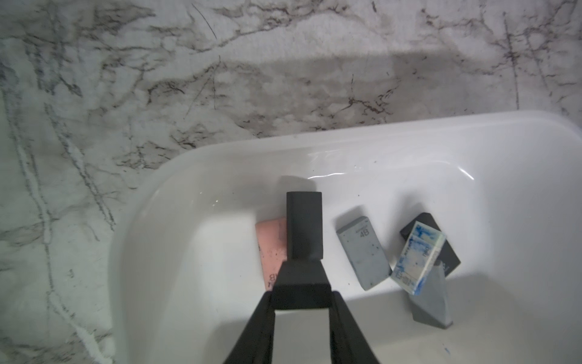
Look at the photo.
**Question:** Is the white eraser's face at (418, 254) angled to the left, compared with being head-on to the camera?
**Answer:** yes

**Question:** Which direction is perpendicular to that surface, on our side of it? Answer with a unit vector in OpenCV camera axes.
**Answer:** (-0.66, -0.37, -0.65)

